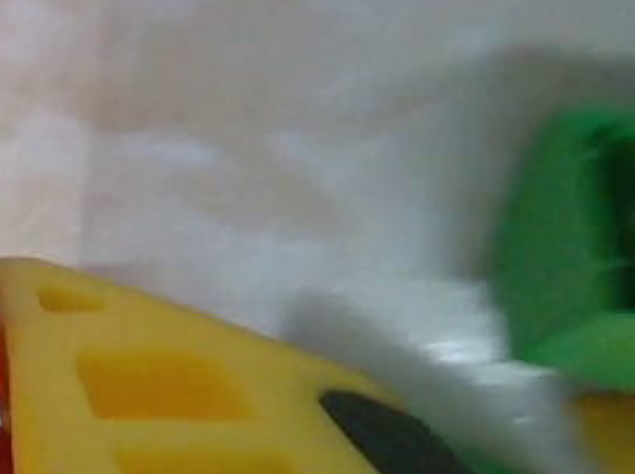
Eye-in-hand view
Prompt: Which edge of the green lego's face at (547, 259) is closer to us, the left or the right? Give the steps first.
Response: Normal (right, down, forward): x=-0.95, y=-0.16, z=-0.25
Result: The right edge

